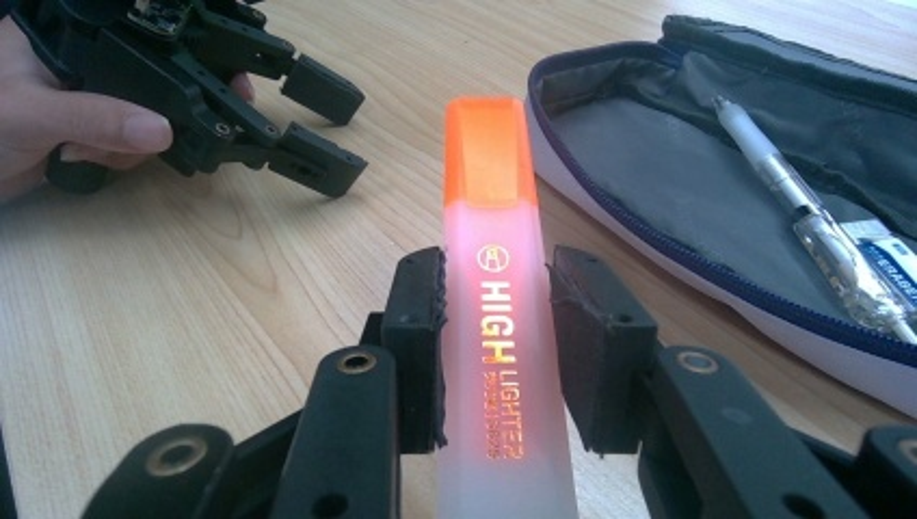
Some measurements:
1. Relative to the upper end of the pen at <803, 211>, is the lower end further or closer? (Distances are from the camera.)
closer
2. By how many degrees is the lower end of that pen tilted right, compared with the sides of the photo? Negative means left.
36
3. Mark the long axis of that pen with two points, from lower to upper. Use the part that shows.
<903, 346> and <719, 95>
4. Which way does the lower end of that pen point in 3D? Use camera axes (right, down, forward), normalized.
(0.10, 0.80, -0.59)
